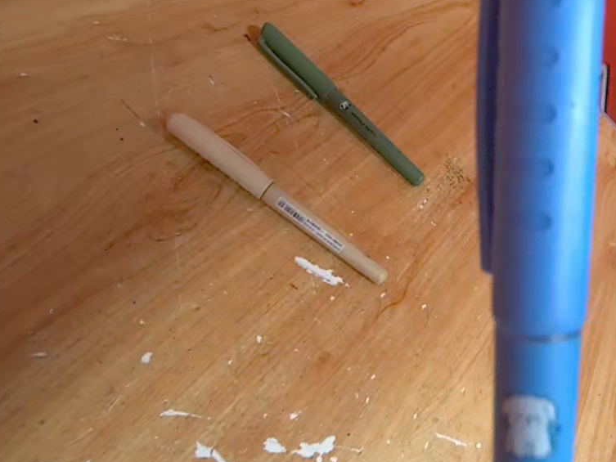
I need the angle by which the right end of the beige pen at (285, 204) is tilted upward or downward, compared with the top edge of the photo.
38° down

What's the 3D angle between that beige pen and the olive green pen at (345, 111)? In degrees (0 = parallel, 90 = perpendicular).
4°

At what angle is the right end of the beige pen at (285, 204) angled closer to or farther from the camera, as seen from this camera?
5° closer

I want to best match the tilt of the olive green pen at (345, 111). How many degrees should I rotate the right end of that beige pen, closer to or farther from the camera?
turn it 3° closer to the camera

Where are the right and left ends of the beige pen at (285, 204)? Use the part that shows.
(384, 281) and (170, 114)

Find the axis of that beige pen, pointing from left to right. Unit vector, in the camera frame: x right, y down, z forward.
x=0.79, y=0.61, z=-0.03

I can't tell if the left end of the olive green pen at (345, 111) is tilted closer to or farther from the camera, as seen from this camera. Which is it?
farther

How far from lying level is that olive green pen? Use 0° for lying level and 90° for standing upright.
1°

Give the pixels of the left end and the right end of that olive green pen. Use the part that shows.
(258, 31) and (422, 182)

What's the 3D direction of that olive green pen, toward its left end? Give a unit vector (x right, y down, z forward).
x=-0.76, y=-0.65, z=0.08

